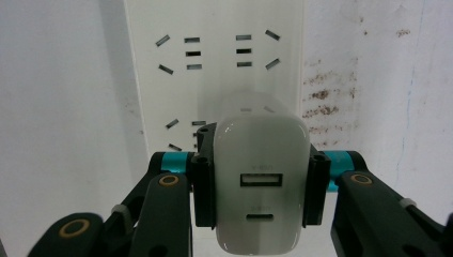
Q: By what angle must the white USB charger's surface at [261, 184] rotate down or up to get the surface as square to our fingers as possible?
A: 0 degrees
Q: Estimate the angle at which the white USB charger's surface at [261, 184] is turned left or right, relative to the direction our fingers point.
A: 0 degrees
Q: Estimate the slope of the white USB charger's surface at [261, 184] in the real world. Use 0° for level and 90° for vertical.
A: 2 degrees
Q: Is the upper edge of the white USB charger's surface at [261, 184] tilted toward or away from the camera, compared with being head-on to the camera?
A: toward the camera
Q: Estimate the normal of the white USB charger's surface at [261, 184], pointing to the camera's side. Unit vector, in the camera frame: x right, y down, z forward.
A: x=0.00, y=0.31, z=-0.95
